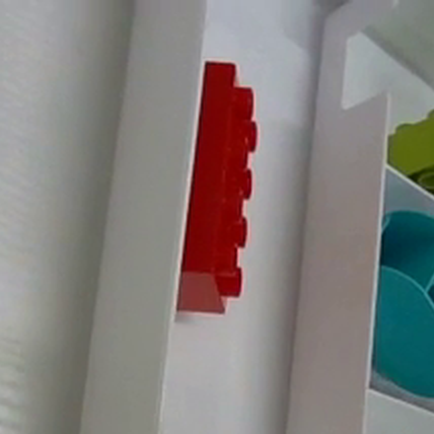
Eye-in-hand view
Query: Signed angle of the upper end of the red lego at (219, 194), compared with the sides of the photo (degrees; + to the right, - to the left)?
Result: 6
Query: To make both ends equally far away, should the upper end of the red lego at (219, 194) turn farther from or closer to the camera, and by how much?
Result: Turn it closer to the camera by 25 deg.
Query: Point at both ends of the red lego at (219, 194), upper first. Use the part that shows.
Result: (232, 63) and (207, 312)
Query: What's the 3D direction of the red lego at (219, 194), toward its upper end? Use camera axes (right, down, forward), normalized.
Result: [0.11, -0.91, 0.39]
